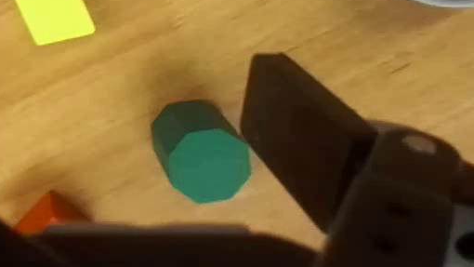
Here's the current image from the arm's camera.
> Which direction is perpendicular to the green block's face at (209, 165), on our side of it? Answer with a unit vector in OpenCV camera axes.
(0.28, 0.40, -0.87)
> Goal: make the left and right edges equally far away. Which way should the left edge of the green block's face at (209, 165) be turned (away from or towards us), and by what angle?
Turn it 16° away from us
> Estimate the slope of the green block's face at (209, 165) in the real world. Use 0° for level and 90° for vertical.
2°
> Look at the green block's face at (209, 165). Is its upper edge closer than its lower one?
Yes
